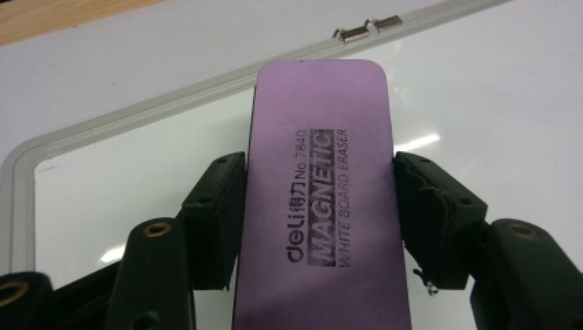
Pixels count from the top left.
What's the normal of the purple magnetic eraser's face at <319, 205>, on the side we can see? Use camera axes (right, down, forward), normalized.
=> x=-0.05, y=-0.37, z=-0.93
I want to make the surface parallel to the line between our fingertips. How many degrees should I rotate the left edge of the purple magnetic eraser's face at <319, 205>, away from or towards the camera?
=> turn it 3° towards the camera
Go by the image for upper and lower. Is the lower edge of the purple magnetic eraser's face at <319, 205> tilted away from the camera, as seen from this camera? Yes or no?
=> no
